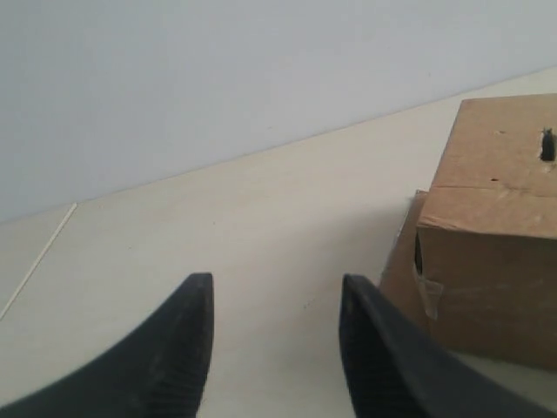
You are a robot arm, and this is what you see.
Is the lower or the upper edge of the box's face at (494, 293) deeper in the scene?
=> Lower
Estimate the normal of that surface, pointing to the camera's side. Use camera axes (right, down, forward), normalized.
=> (-0.34, 0.59, -0.73)
